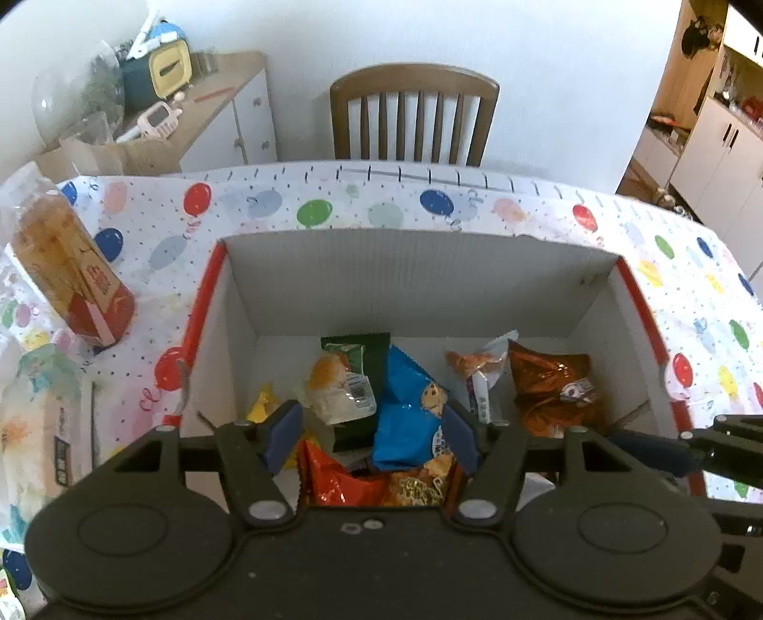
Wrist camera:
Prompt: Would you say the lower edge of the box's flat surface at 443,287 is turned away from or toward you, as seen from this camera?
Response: away

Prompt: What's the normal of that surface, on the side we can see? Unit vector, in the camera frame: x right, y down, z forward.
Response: x=0.02, y=0.74, z=-0.67

